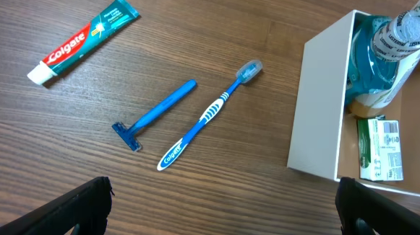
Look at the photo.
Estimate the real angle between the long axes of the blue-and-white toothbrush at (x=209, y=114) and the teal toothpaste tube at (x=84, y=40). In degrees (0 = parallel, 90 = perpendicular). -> 4 degrees
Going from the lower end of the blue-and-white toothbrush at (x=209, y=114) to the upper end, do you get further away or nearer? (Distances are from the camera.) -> further away
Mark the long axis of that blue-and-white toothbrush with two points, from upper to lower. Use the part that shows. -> (x=258, y=59) and (x=159, y=170)
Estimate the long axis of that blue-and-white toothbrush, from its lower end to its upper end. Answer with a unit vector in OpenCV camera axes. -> [0.66, -0.74, 0.15]
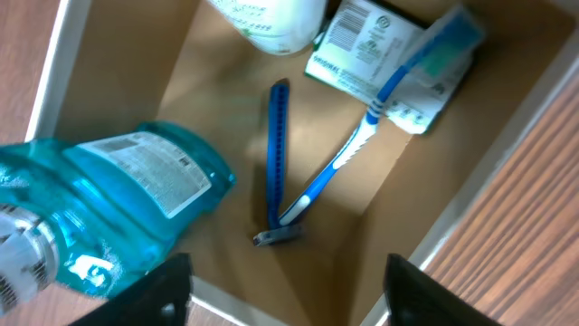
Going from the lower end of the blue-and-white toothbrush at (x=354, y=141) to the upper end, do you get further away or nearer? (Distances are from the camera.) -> nearer
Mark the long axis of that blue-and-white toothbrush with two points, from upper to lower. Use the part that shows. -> (x=463, y=6) and (x=263, y=252)
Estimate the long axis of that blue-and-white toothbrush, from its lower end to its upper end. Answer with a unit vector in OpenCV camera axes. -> [0.50, -0.71, -0.50]
